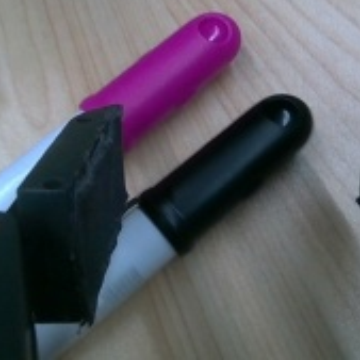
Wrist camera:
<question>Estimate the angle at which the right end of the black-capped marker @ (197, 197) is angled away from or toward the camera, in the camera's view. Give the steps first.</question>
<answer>Ends: right (301, 101); left (84, 301)
Axis, left to right (right, down, forward): [0.74, -0.66, 0.11]
Result: 7 degrees away from the camera.</answer>
